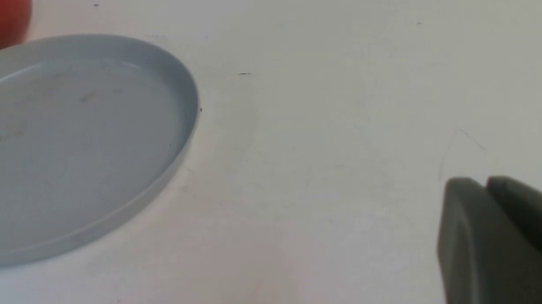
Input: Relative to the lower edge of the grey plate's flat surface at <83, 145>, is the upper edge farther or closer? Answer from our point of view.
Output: farther
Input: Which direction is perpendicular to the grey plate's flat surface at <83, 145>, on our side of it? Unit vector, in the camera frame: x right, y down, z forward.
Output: x=-0.03, y=-0.68, z=-0.73
